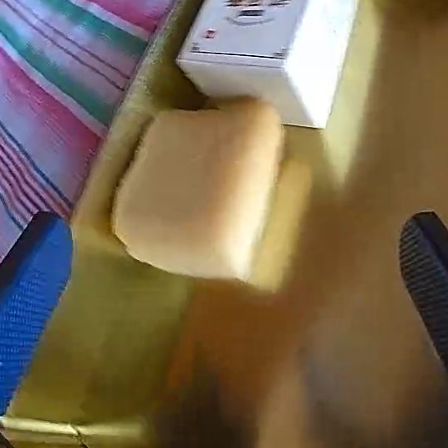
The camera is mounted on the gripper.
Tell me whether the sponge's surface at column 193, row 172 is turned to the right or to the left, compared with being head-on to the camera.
Left.

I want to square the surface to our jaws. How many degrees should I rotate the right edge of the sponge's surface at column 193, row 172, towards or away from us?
Turn it 21 degrees away from us.

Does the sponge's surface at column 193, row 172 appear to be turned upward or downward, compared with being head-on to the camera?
Up.

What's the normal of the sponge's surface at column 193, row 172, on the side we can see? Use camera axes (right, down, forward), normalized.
[-0.37, -0.33, -0.87]

